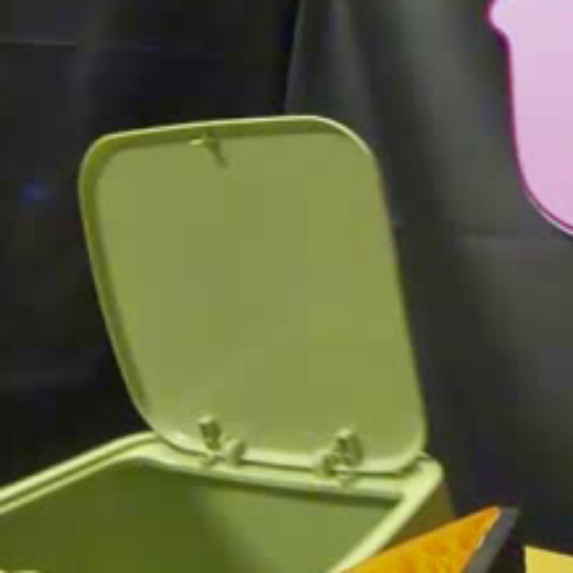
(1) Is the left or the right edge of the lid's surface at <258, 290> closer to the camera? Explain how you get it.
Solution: Normal (right, down, forward): (-0.41, 0.24, -0.88)
Result: the right edge
